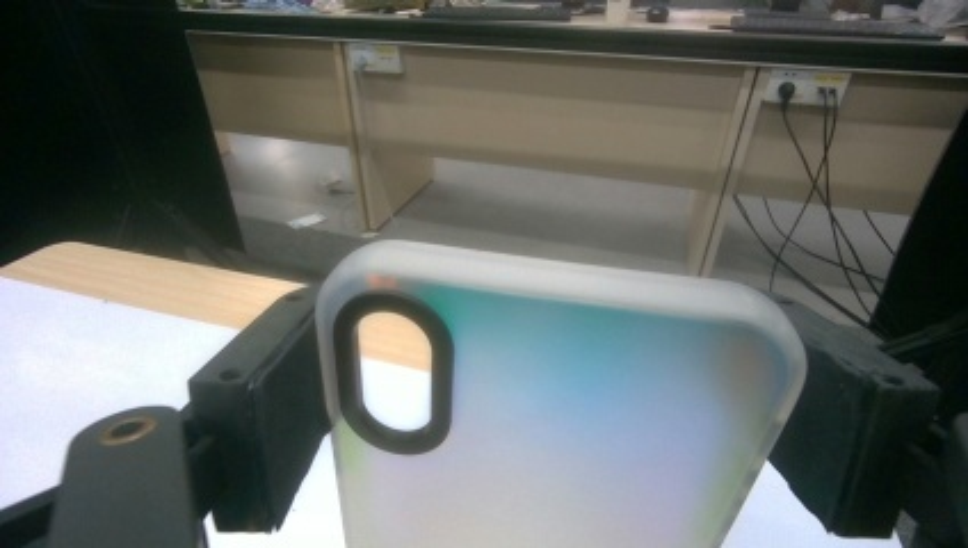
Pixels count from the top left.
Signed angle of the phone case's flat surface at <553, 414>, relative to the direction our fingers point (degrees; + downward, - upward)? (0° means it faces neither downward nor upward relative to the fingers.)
7

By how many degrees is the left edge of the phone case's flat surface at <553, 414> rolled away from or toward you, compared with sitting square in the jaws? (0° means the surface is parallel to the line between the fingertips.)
away by 6°

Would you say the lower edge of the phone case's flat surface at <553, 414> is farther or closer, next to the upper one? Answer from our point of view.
farther

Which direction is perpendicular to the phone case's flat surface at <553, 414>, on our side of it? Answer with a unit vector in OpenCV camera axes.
[-0.11, 0.42, -0.90]

